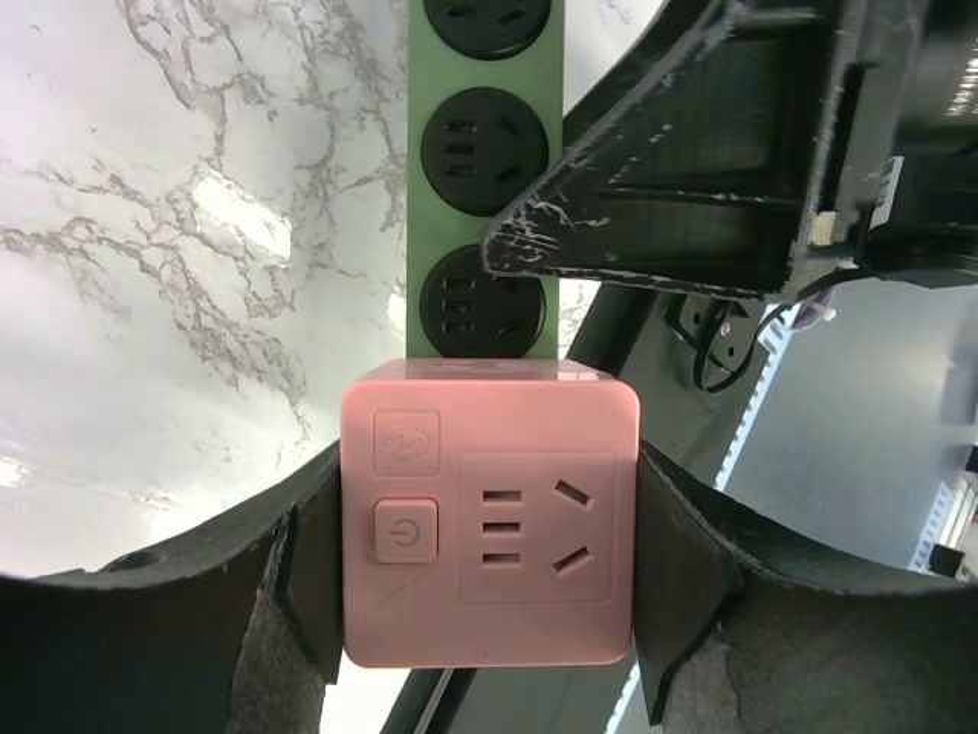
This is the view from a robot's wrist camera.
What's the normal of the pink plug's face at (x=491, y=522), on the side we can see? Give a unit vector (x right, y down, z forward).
x=0.06, y=0.02, z=-1.00
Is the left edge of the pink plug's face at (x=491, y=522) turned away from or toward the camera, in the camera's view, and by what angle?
Toward by 4 degrees
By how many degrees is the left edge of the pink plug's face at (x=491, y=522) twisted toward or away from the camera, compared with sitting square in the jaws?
Toward by 4 degrees
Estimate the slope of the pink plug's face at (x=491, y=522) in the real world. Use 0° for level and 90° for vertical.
30 degrees
